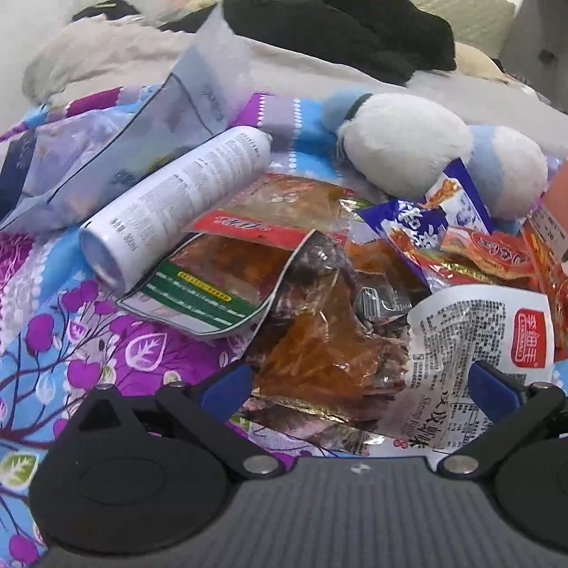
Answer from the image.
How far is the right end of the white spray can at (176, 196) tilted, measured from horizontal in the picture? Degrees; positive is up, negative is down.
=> 37
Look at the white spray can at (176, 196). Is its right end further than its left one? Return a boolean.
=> True
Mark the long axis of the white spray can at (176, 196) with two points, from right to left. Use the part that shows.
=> (268, 134) and (92, 268)
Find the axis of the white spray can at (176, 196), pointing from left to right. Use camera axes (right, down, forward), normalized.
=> [0.45, -0.64, 0.62]
